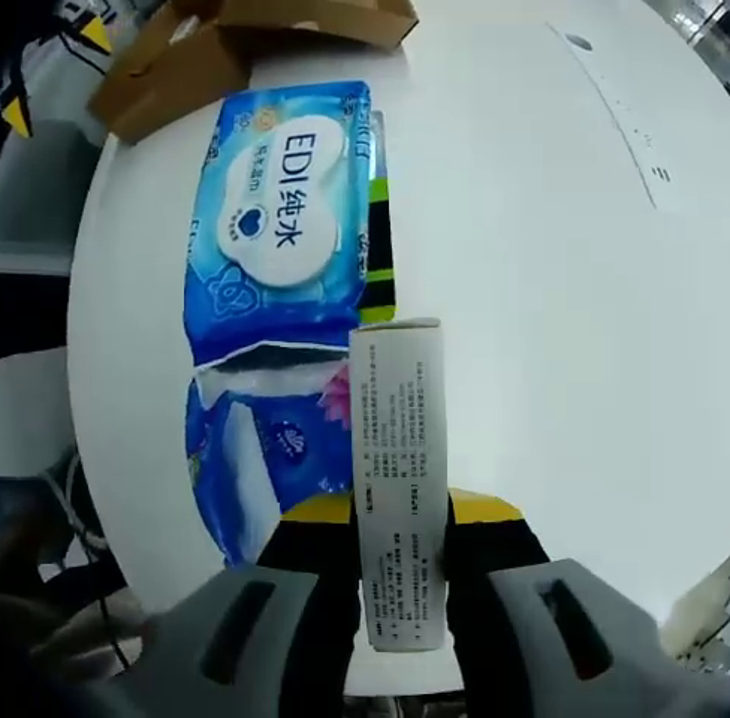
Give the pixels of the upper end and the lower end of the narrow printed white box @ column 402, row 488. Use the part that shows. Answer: column 398, row 319 and column 406, row 652
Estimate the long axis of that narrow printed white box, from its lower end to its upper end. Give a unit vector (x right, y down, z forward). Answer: x=-0.01, y=-0.99, z=0.13
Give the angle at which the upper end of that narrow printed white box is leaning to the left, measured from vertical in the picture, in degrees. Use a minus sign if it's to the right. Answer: 1
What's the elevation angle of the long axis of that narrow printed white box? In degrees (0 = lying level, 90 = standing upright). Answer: 7 deg
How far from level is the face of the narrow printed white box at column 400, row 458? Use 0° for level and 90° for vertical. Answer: 9 deg
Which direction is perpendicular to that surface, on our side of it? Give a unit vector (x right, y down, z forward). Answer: x=-0.22, y=-0.12, z=-0.97
